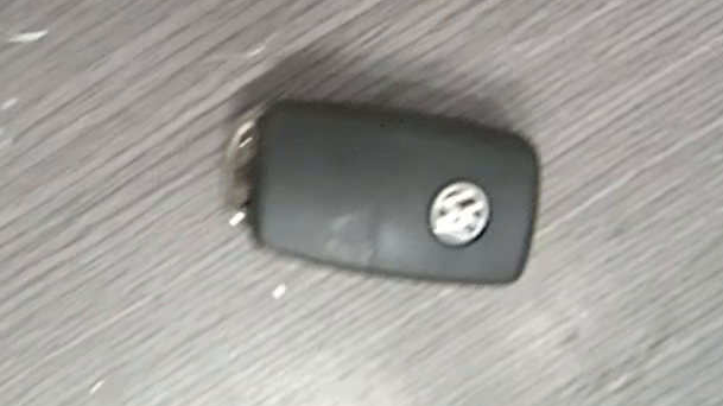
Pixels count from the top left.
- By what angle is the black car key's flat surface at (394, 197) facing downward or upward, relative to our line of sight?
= 13° downward.
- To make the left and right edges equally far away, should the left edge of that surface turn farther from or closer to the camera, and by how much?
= Turn it 3° farther from the camera.
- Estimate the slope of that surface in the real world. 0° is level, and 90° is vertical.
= 3°.
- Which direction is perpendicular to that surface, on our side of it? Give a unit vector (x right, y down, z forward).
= (0.02, 0.23, -0.97)
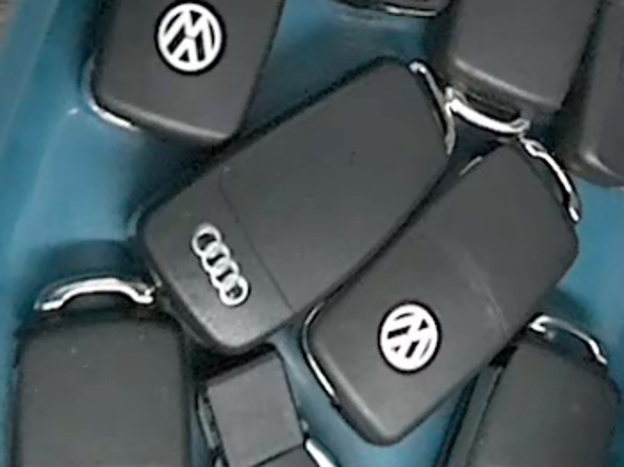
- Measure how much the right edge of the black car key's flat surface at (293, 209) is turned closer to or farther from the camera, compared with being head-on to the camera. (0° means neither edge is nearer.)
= 19° farther from the camera.
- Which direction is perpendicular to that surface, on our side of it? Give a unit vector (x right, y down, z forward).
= (0.35, -0.02, -0.94)
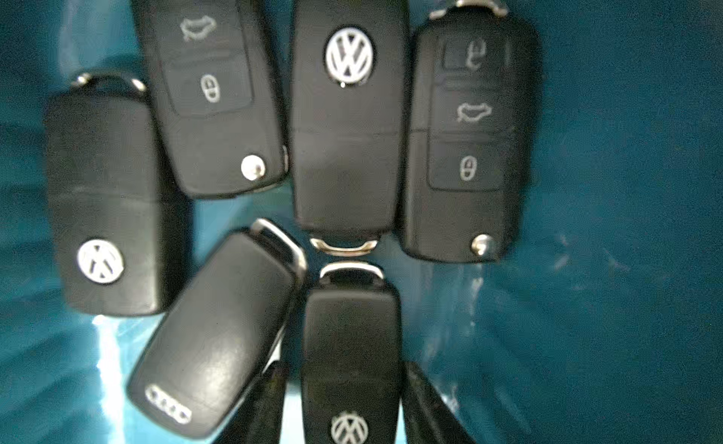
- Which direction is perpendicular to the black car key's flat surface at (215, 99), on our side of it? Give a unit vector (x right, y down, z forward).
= (0.05, 0.18, -0.98)
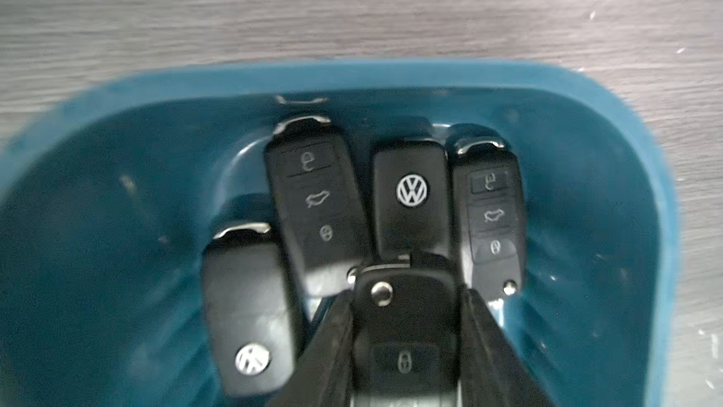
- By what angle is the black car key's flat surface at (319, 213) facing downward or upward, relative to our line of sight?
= 17° downward.
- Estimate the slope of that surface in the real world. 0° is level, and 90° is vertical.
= 4°.
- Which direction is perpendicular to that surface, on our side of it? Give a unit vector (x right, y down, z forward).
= (-0.01, 0.26, -0.97)
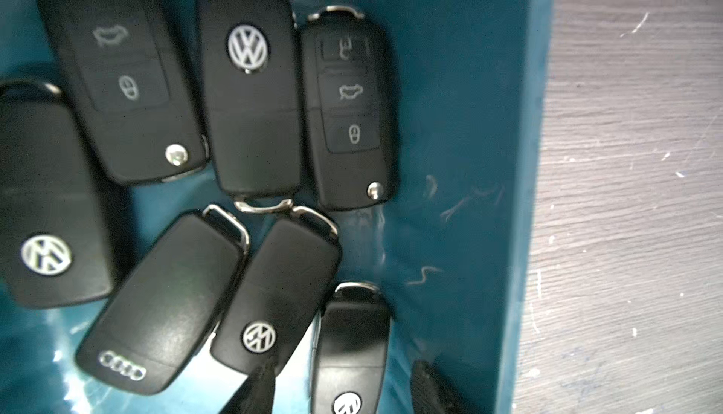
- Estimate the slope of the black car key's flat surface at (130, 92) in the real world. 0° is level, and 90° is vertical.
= 1°.
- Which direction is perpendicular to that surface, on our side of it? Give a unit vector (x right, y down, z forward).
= (0.24, 0.14, -0.96)
